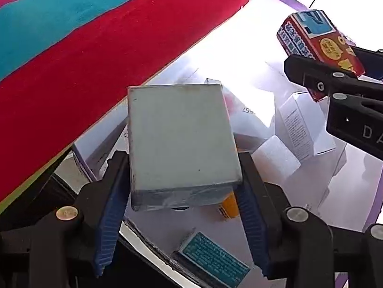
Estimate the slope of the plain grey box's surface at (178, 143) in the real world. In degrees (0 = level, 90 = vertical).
4°

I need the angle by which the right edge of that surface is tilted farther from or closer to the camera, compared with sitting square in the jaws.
7° farther

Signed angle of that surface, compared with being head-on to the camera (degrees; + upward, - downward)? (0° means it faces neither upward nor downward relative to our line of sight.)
19

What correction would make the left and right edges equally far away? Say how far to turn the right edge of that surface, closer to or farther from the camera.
turn it 8° closer to the camera

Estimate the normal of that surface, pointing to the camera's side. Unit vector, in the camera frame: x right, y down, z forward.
[0.17, -0.32, -0.93]

